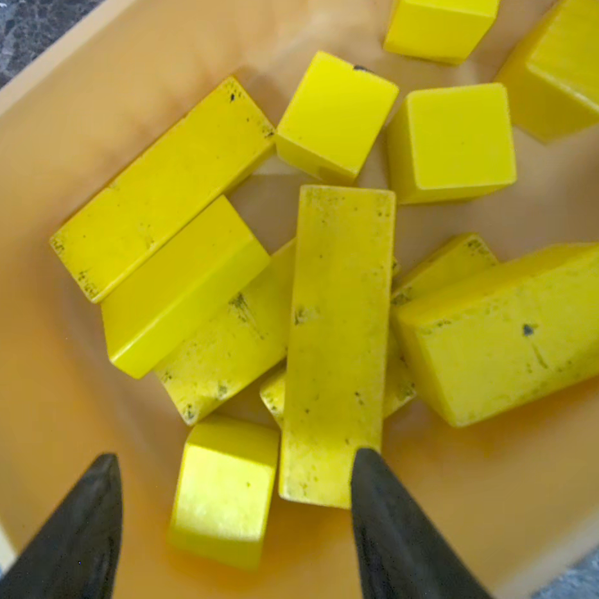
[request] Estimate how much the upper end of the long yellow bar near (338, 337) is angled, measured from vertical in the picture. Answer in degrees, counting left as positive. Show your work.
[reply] Ends: upper (353, 187); lower (320, 508)
Result: -6
